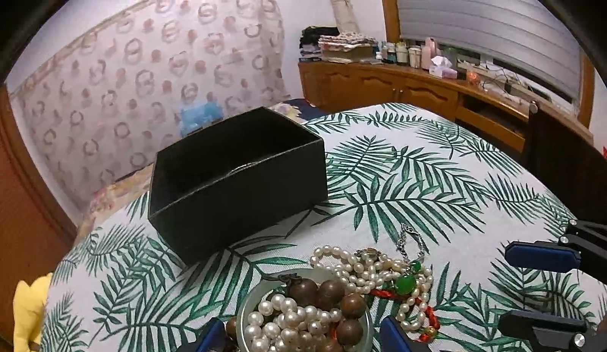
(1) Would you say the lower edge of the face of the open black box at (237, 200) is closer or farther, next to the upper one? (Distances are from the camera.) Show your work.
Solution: Normal (right, down, forward): [0.47, 0.47, -0.75]
Result: Farther.
